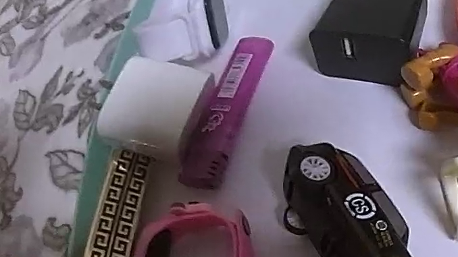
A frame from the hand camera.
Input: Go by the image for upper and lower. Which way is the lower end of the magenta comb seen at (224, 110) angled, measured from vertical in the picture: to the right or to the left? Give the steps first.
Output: Ends: lower (193, 187); upper (261, 36)
Result: to the left
